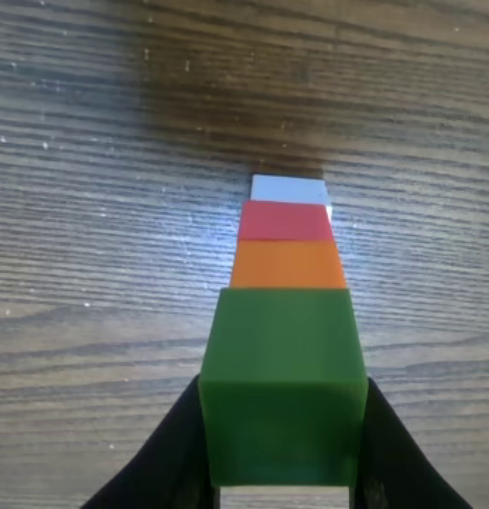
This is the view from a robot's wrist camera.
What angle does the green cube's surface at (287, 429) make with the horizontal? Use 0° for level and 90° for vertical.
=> 7 degrees.
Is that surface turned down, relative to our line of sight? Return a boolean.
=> True
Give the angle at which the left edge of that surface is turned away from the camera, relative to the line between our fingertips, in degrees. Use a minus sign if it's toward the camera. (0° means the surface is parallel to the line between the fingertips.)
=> -1
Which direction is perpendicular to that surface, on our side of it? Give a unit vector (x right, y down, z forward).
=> (-0.09, 0.34, -0.94)
